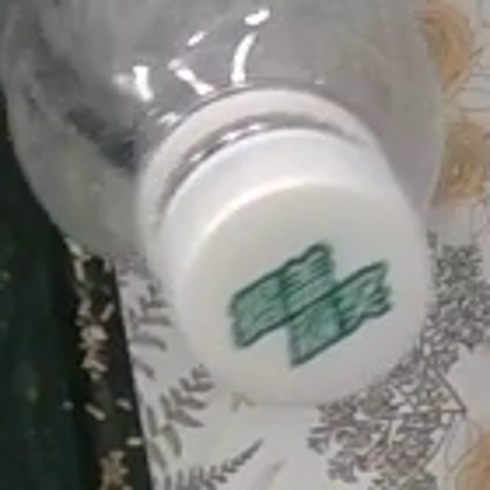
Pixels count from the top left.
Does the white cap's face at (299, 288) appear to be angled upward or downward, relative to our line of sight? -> down
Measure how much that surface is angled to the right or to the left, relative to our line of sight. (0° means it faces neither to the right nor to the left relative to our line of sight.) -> right by 10 degrees
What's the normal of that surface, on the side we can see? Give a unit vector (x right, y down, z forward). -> x=0.13, y=0.39, z=-0.91
